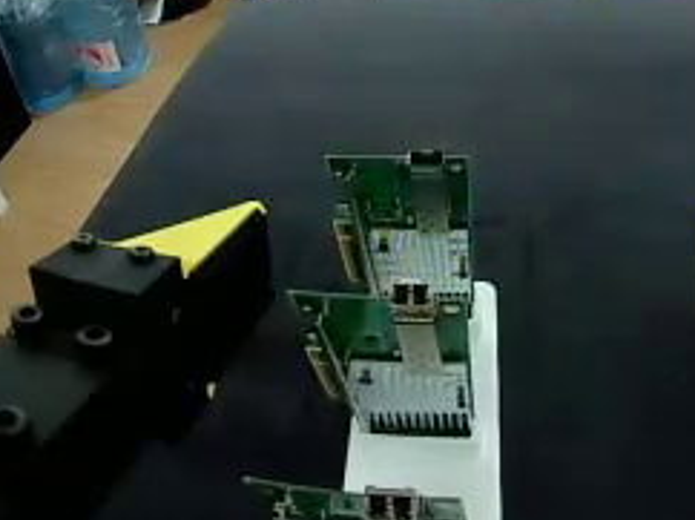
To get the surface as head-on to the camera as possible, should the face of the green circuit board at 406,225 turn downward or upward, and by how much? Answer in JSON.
{"turn": "up", "degrees": 48}

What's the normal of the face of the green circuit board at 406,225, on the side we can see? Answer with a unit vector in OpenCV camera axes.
x=-0.17, y=0.77, z=-0.61

